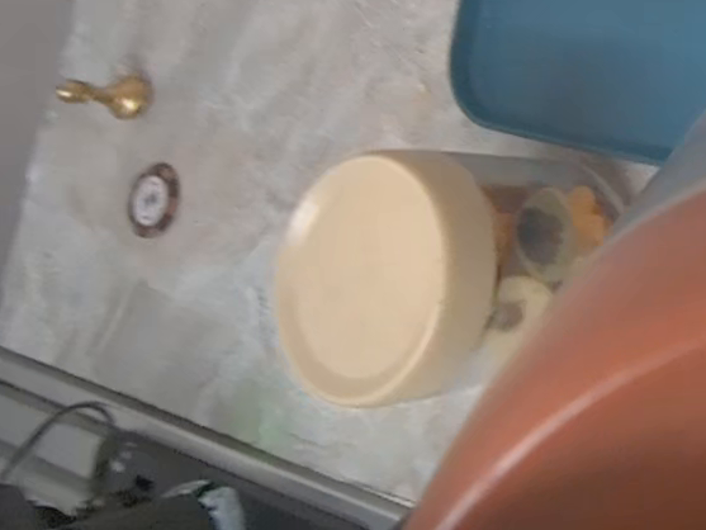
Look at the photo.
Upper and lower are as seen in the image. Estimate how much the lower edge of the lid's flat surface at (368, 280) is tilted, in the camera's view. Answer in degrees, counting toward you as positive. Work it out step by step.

Normal (right, down, forward): x=-0.78, y=0.05, z=-0.62
Result: -6

